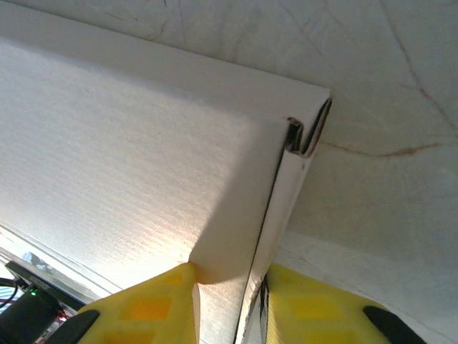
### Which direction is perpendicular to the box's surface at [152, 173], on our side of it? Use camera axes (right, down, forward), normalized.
[-0.42, 0.50, -0.76]

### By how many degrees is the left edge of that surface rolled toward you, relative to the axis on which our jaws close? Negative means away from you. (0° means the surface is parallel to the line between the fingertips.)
-25

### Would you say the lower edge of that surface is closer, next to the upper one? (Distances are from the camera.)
no

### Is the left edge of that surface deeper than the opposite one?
yes

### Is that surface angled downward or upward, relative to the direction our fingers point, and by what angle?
7 degrees downward

